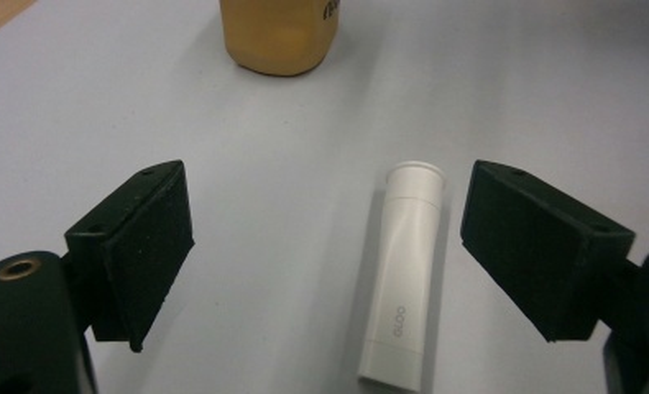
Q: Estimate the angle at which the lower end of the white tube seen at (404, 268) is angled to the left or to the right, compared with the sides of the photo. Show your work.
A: Ends: lower (388, 384); upper (419, 162)
Result: 8° left
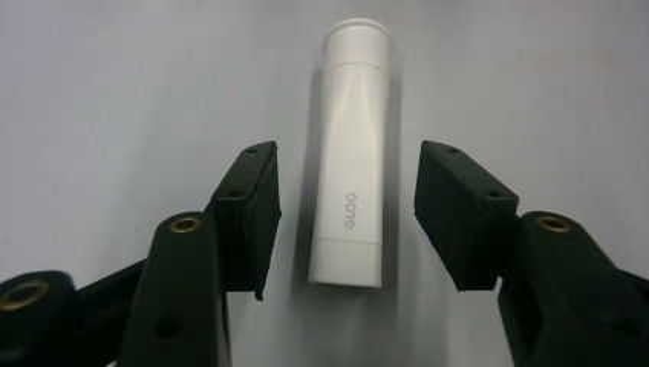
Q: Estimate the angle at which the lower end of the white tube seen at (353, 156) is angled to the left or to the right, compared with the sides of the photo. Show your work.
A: Ends: lower (349, 284); upper (357, 19)
Result: 2° left
